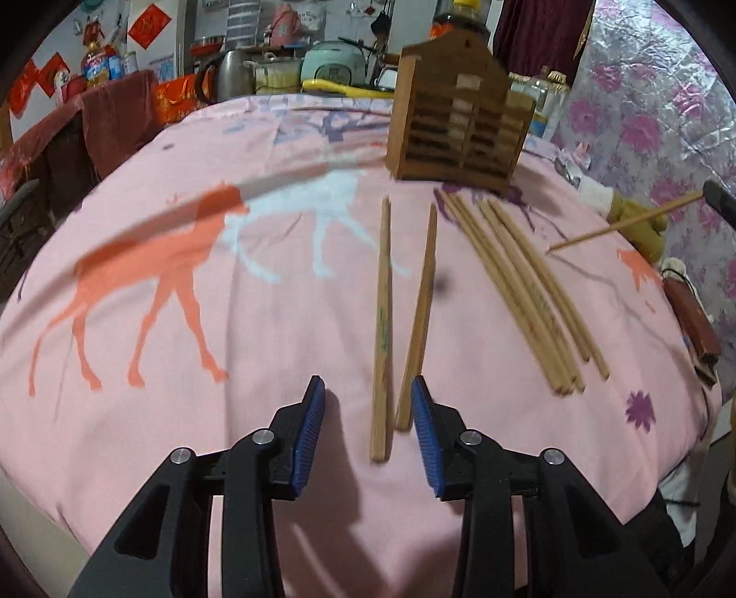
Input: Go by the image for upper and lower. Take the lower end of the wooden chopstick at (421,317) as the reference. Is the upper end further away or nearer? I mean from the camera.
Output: Further away.
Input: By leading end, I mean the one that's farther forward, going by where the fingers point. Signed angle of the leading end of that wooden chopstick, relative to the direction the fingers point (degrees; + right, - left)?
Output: 17
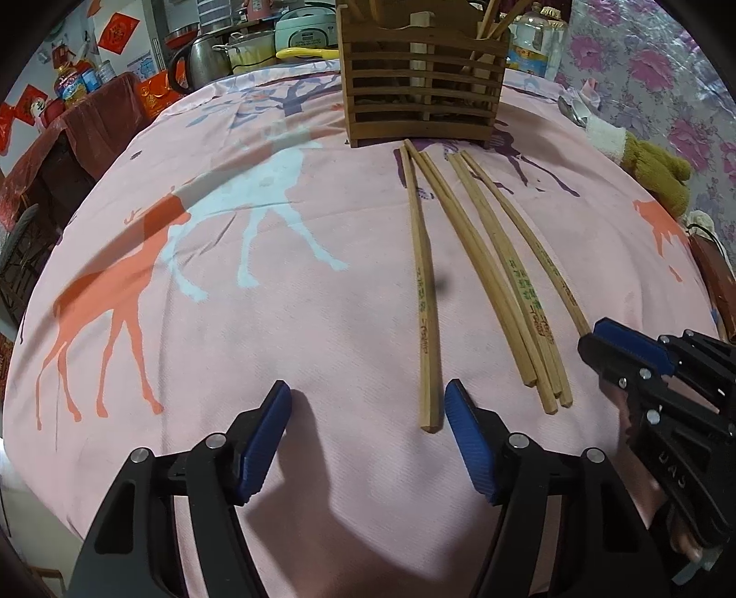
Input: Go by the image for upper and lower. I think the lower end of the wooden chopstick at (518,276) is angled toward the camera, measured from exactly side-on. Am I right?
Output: Yes.
